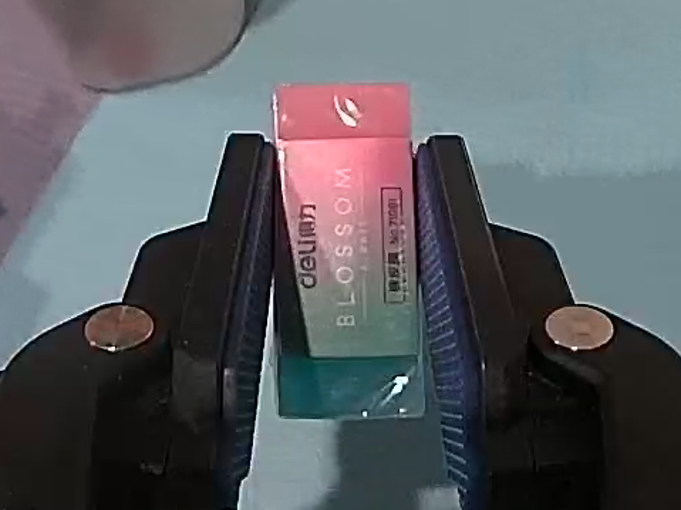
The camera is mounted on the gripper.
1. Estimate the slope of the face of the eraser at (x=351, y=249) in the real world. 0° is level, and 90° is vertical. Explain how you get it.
Normal (right, down, forward): (0.01, 0.10, -1.00)
Up: (-0.16, -0.40, -0.90)
Result: 31 deg.
